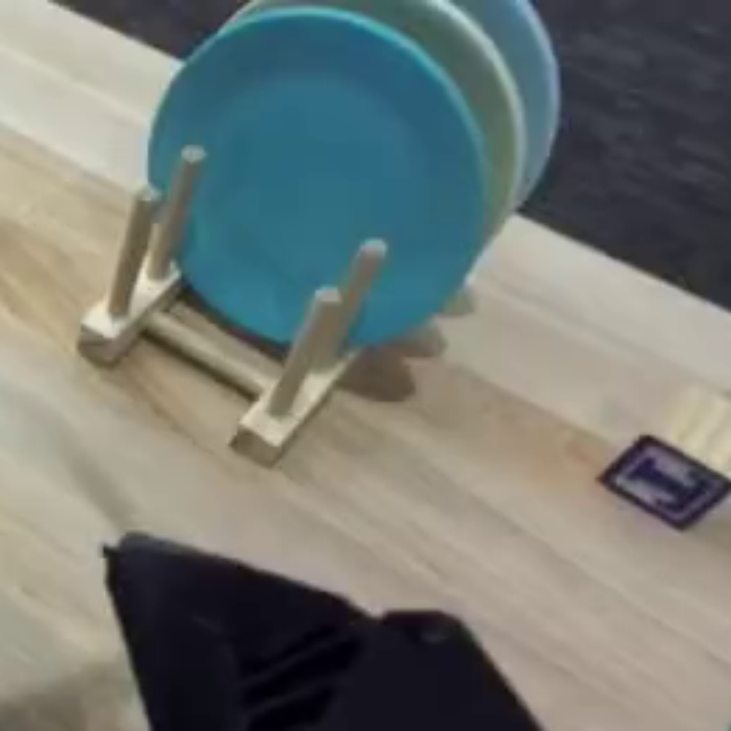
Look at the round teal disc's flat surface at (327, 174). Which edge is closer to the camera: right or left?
right
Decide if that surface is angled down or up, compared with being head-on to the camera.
down
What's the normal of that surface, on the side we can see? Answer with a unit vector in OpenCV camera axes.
x=-0.43, y=0.45, z=-0.78
